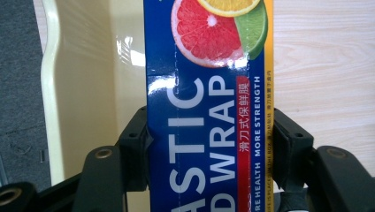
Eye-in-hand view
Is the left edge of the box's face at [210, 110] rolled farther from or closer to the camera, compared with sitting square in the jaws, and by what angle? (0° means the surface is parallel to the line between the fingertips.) 0°
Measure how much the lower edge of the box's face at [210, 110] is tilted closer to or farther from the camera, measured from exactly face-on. 3° farther
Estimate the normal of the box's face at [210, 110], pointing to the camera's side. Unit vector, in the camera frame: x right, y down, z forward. (0.00, 0.02, -1.00)
